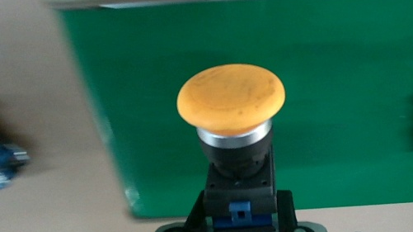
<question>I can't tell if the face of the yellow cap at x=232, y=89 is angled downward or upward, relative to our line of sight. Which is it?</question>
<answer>upward</answer>
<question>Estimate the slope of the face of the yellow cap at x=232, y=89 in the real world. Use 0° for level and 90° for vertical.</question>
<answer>80 degrees</answer>
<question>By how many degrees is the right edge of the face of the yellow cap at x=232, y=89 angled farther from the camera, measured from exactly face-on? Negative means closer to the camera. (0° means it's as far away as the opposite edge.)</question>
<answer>-10</answer>
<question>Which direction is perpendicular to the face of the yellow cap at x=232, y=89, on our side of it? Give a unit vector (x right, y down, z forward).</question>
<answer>x=-0.16, y=-0.74, z=-0.66</answer>
